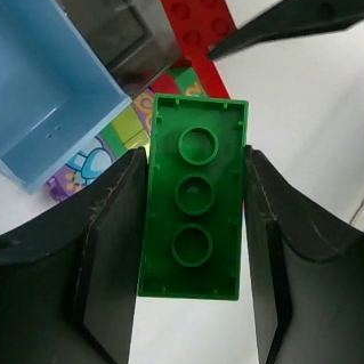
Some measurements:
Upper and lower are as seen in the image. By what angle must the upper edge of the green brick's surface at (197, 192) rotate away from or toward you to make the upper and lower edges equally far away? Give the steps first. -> Normal (right, down, forward): (0.05, -0.12, -0.99)
Result: Turn it 6 degrees toward me.
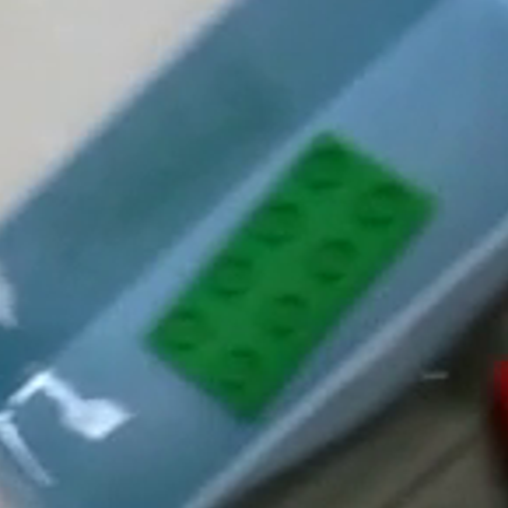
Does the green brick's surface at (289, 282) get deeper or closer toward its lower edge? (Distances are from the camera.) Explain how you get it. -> Normal (right, down, forward): (-0.14, -0.39, -0.91)
Result: Closer.
